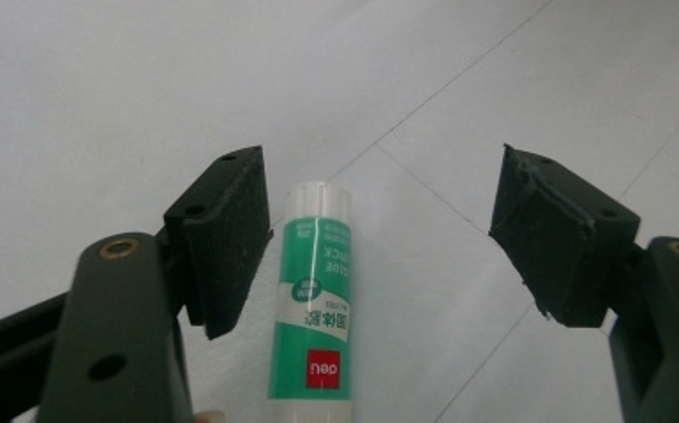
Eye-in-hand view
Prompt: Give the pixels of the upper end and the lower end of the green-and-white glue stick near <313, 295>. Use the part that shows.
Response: <319, 182> and <307, 422>

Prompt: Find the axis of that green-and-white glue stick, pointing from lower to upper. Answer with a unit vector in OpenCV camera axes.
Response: [0.02, -0.89, 0.45]

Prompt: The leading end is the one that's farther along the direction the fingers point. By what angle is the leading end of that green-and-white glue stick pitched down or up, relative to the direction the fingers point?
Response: Up by 46°

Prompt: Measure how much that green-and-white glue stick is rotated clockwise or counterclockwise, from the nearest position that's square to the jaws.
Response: 0°

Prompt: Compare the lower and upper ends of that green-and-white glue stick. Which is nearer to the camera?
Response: Lower

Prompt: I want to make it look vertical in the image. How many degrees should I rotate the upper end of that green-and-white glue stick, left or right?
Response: Turn it left by 3°

